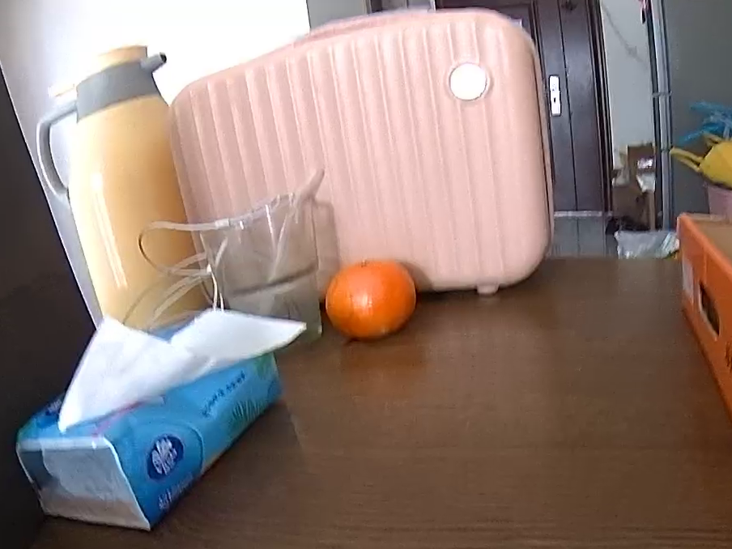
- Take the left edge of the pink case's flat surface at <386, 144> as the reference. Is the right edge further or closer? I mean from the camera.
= Closer
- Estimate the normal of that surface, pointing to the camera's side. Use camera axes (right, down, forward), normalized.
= [-0.27, 0.30, -0.92]
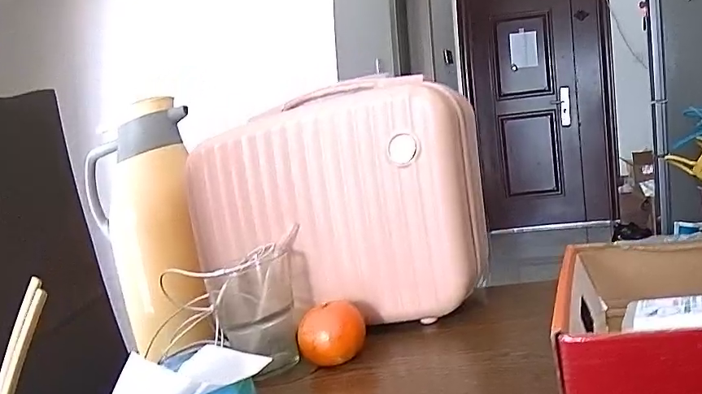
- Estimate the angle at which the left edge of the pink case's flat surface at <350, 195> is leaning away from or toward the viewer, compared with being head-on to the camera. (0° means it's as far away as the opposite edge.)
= Away by 20°
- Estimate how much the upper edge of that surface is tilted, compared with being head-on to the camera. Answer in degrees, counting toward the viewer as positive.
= 9
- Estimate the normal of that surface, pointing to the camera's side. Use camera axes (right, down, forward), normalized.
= [-0.34, 0.15, -0.93]
